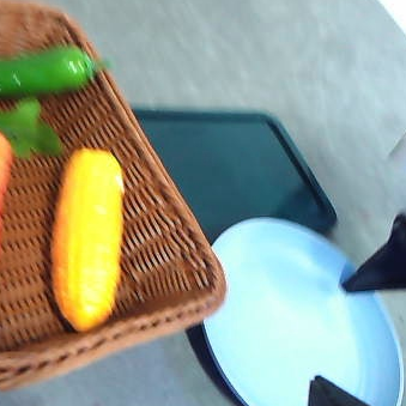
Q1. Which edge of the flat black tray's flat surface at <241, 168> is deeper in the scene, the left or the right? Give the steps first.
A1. Normal (right, down, forward): x=0.51, y=-0.58, z=-0.63
Result: right

